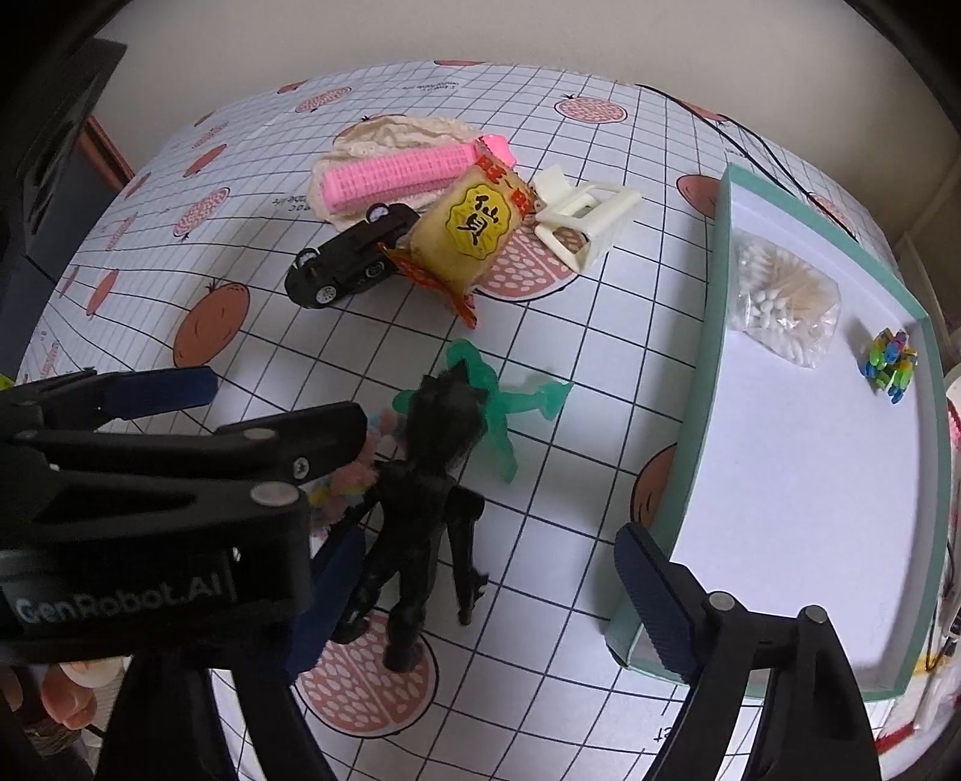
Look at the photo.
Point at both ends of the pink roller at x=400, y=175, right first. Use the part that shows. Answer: x=479, y=157 and x=323, y=200
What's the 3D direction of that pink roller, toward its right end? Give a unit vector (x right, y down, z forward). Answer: x=0.83, y=-0.45, z=0.34
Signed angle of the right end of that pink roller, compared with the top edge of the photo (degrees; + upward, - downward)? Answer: 15
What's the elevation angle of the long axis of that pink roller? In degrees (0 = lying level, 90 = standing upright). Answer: 12°
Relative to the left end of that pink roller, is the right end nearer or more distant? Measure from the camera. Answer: more distant
